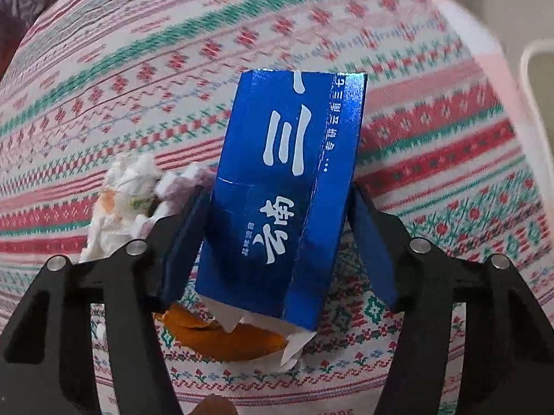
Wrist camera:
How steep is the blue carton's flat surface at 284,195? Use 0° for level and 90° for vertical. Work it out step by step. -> Normal (right, down, forward): [-0.22, 0.05, -0.97]
Up: [-0.19, -0.10, -0.98]
Result: 9°
